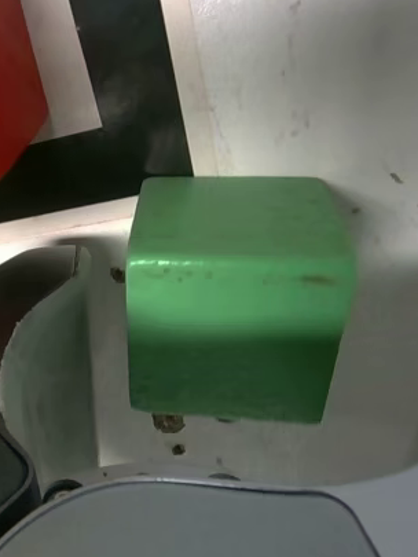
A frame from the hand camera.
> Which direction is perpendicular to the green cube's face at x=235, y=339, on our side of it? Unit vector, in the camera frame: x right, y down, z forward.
[0.00, 0.50, -0.87]
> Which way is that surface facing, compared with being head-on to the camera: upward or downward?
down
